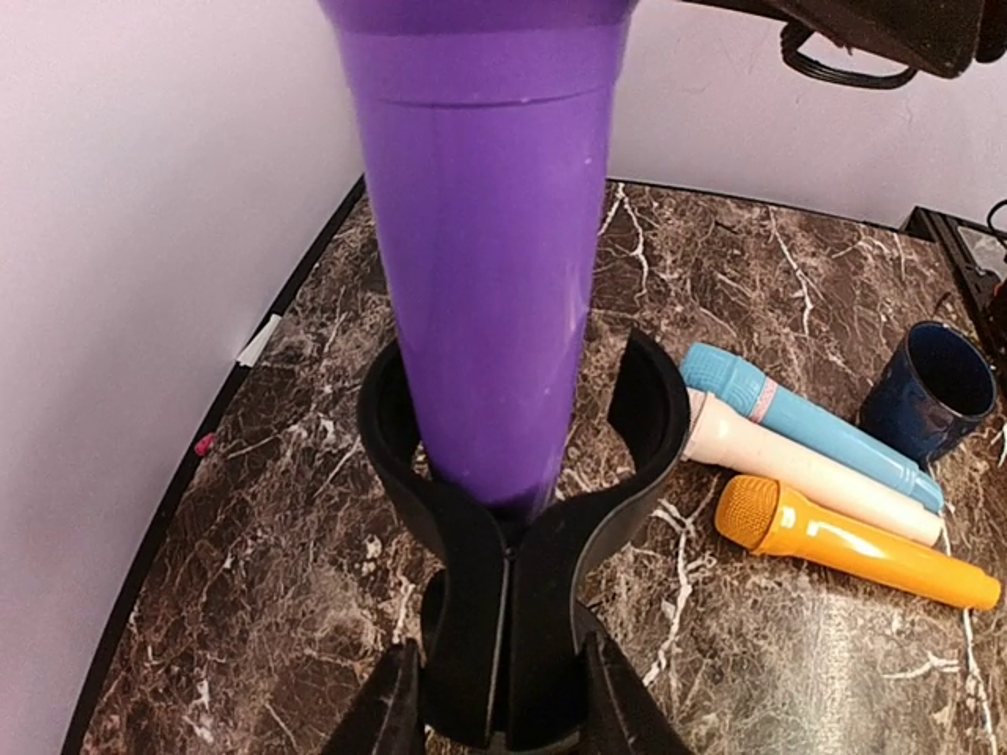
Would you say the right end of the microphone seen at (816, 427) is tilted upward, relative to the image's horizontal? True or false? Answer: false
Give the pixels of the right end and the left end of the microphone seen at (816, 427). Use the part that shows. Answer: (945, 501) and (685, 358)
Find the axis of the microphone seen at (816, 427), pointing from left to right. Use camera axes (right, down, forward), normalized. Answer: (0.84, 0.44, -0.30)
